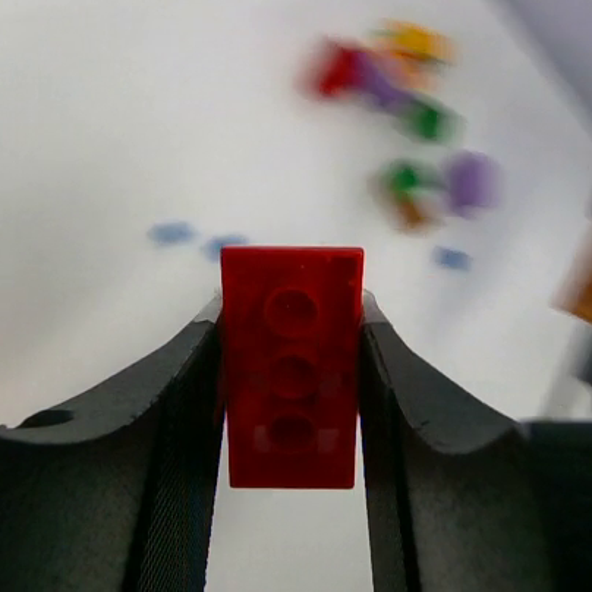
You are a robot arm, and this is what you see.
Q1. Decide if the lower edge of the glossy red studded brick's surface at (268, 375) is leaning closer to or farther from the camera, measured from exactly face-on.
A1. farther from the camera

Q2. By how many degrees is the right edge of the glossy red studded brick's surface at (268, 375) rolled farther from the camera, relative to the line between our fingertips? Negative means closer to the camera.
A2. 2

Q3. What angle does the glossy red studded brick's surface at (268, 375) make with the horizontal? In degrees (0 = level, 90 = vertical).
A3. 46 deg

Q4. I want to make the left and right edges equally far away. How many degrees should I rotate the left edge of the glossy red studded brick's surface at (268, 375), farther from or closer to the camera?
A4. turn it closer to the camera by 3 deg

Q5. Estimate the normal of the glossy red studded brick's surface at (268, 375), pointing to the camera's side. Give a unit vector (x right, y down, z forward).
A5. (-0.01, 0.39, -0.92)

